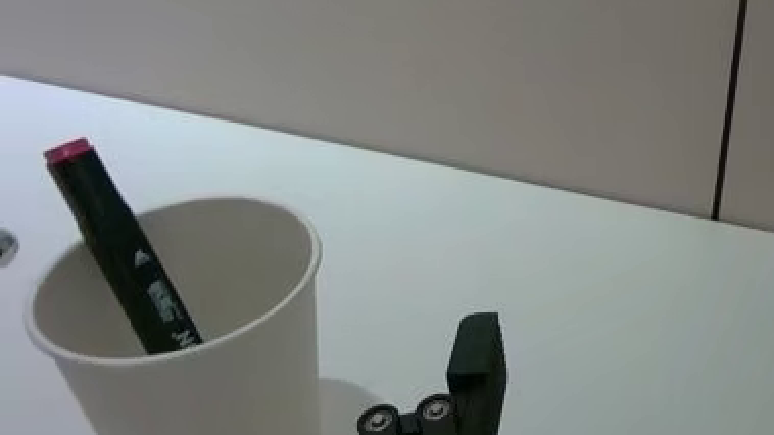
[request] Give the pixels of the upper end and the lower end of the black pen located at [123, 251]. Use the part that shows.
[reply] [62, 145] and [182, 353]
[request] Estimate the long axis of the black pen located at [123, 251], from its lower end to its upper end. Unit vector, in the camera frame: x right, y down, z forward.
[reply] x=-0.46, y=-0.88, z=-0.11
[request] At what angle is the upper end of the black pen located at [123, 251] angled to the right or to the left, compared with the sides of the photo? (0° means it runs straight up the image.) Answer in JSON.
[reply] {"direction": "left", "degrees": 30}
